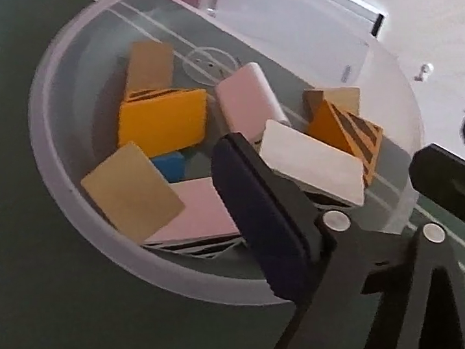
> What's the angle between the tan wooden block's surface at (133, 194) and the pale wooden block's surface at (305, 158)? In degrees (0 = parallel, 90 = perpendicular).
28 degrees
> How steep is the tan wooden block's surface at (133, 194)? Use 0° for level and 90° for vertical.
30 degrees
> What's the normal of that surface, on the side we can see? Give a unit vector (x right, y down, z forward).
x=0.29, y=-0.02, z=-0.96
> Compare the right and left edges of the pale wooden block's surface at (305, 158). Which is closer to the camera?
the left edge
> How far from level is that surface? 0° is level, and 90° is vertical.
10 degrees
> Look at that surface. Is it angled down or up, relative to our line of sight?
up
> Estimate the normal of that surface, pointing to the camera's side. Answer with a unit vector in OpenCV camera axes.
x=0.39, y=-0.46, z=-0.80
